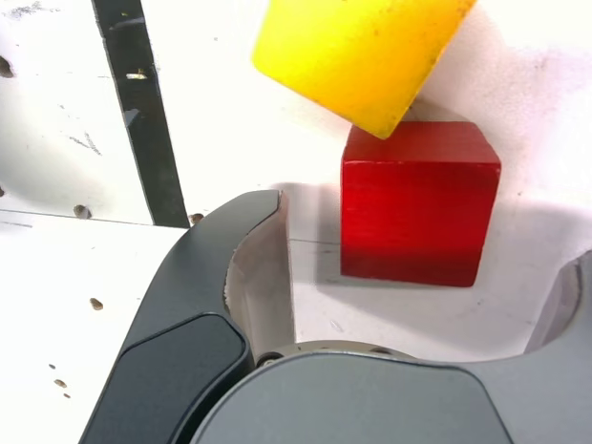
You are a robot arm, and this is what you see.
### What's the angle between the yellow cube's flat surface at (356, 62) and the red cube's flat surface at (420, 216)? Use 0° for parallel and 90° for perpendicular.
0°.

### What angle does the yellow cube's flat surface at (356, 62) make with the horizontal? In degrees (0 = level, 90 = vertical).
0°.

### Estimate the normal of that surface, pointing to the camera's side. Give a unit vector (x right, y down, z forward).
[-0.20, 0.49, -0.85]

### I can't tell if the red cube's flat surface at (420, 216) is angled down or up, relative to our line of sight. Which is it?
Down.

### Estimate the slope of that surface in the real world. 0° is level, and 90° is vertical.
0°.

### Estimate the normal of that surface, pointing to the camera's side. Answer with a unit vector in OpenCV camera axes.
[-0.21, 0.49, -0.85]

